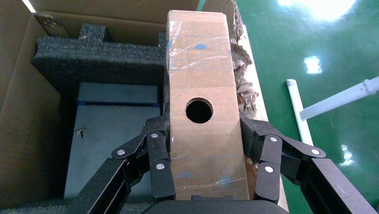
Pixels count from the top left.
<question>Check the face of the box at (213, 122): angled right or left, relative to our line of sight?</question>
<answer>Right.</answer>
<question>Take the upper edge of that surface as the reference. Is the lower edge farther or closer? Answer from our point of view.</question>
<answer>Closer.</answer>
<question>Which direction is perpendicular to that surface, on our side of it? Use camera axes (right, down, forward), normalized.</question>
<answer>[0.08, -0.30, -0.95]</answer>
